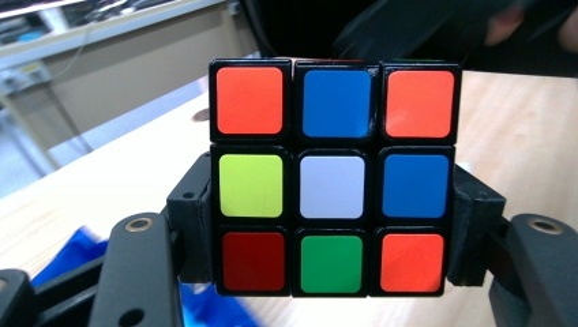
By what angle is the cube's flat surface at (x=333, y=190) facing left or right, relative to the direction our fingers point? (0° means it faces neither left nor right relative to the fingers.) 2° left
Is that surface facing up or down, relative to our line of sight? Down
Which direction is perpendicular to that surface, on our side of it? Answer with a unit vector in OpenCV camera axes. x=-0.04, y=0.09, z=-1.00
